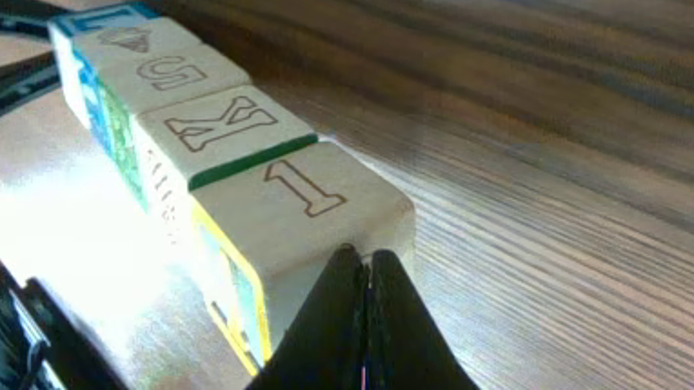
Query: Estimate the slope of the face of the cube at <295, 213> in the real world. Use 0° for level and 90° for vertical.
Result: 86°
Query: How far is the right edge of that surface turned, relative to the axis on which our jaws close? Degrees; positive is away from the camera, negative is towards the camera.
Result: -3
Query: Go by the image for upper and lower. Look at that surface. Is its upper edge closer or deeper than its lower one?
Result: Deeper
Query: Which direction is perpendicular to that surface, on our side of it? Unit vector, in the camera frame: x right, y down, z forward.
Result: (-0.06, -0.77, -0.64)
